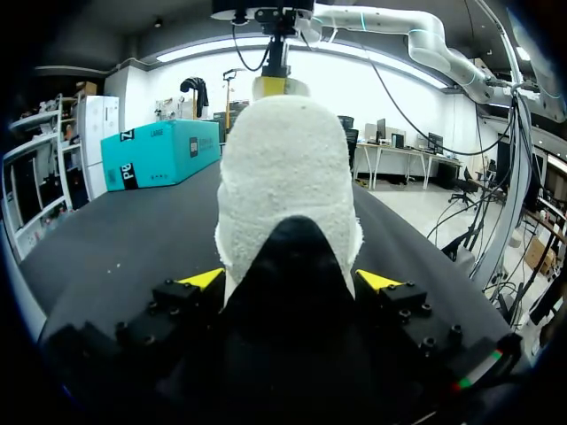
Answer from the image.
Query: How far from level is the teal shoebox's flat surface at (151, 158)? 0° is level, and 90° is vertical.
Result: 90°.
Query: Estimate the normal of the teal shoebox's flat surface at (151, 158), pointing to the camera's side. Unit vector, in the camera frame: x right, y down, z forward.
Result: x=0.09, y=0.42, z=-0.90
